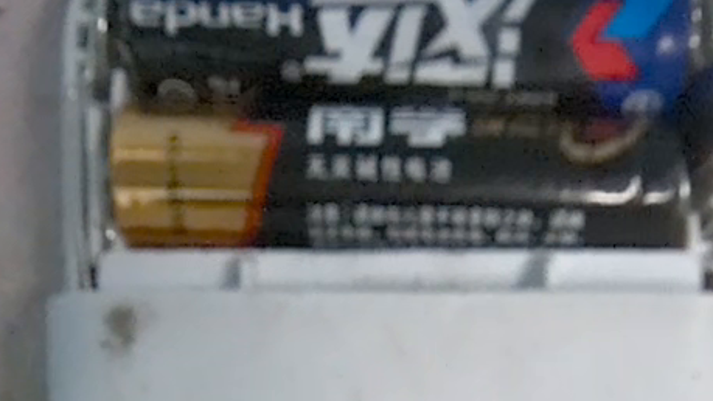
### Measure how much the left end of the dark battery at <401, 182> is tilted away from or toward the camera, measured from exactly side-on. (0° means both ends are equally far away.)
1° away

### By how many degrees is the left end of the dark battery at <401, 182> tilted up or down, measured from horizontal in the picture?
0°

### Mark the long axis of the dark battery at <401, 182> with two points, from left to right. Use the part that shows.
<109, 180> and <694, 185>

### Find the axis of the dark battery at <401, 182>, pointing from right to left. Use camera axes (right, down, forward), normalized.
[-1.00, 0.00, 0.06]

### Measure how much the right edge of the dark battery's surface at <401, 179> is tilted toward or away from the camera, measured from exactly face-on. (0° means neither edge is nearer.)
1° toward

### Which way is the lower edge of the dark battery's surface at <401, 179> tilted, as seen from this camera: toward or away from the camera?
Toward

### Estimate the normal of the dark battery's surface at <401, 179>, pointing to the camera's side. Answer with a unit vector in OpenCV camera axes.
[-0.06, -0.20, -0.98]

